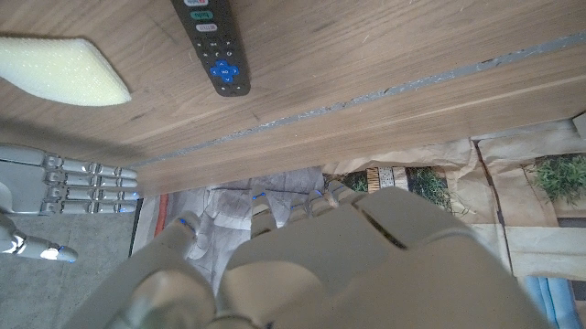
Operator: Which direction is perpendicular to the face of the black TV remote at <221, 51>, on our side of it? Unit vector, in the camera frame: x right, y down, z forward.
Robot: (0.07, 0.94, -0.32)
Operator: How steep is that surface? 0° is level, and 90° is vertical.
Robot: 1°.
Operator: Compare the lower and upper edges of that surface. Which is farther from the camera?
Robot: The lower edge.
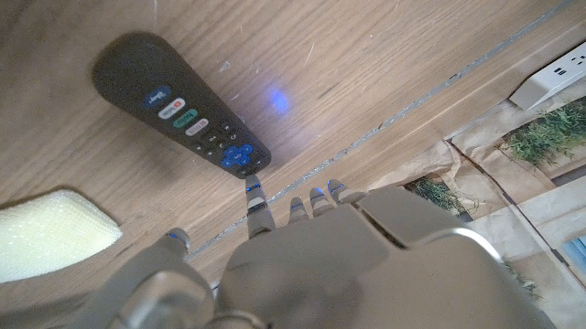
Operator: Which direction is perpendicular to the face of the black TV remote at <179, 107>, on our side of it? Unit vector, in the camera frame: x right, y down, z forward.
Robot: (0.44, 0.72, -0.54)
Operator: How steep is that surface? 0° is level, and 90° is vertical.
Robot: 6°.
